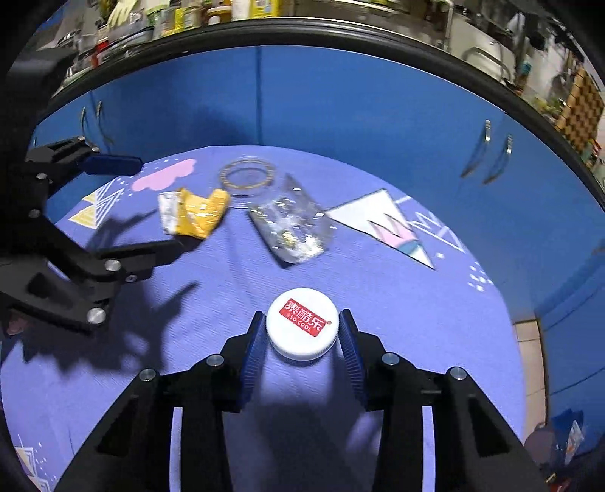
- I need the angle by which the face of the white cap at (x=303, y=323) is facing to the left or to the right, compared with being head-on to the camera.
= 1 degree to the right
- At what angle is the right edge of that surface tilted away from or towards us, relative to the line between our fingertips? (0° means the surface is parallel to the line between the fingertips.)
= 0 degrees
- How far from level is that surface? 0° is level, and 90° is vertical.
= 7 degrees
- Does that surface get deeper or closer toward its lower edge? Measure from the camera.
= closer
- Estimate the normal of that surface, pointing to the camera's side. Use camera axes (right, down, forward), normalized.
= (0.01, -0.55, -0.83)
